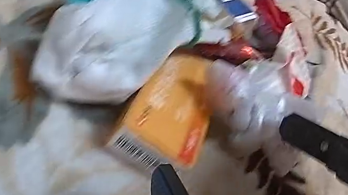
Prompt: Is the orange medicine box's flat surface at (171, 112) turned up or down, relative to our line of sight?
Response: Up.

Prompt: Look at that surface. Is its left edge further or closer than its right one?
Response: Closer.

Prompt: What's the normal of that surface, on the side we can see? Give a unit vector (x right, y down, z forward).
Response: (0.47, -0.59, -0.66)

